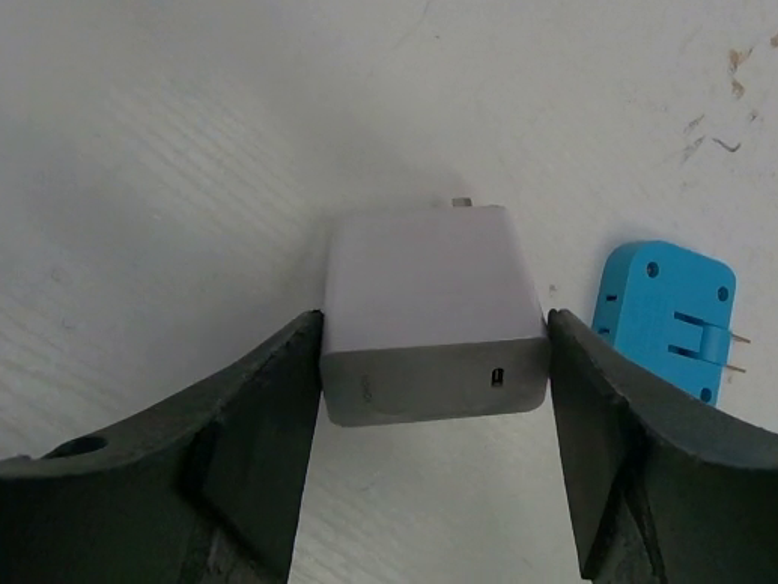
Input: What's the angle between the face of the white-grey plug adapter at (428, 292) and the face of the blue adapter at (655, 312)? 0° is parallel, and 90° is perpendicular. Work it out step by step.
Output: Normal (right, down, forward): [-0.10, -0.71, -0.70]
Other normal: [0.24, 0.01, -0.97]
Result: 50°
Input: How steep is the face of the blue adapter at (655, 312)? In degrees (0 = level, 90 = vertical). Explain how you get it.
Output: Normal (right, down, forward): [0.24, 0.01, -0.97]
Up: [0.26, 0.01, -0.97]
Result: 1°
